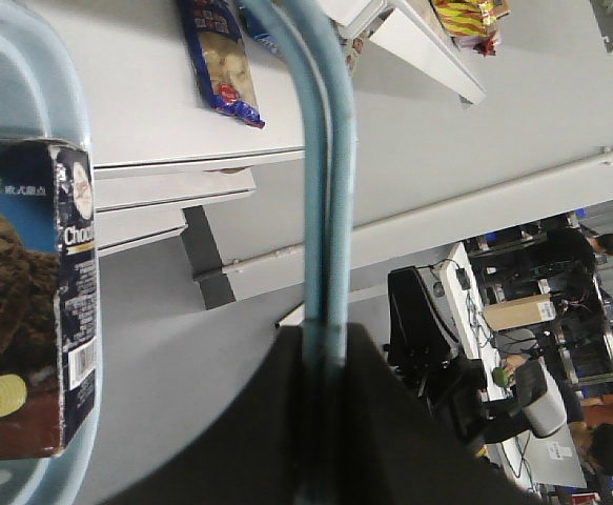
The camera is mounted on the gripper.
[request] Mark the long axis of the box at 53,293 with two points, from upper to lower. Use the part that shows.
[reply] 50,140 and 56,454
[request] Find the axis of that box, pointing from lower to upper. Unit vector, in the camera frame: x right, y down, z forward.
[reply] x=0.00, y=-1.00, z=-0.09
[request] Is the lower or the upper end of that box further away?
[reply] lower
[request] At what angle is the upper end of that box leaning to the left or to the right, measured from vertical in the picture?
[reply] left by 1 degree
